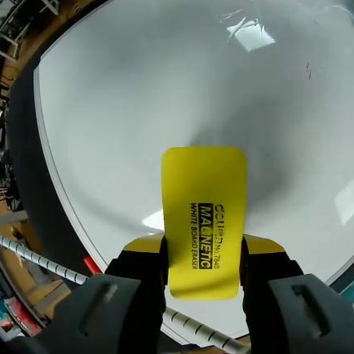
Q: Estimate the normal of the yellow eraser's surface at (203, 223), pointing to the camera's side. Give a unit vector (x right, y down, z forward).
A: x=-0.17, y=0.07, z=-0.98
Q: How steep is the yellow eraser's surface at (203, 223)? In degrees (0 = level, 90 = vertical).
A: 1°
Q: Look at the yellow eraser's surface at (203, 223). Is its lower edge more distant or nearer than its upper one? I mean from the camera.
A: more distant
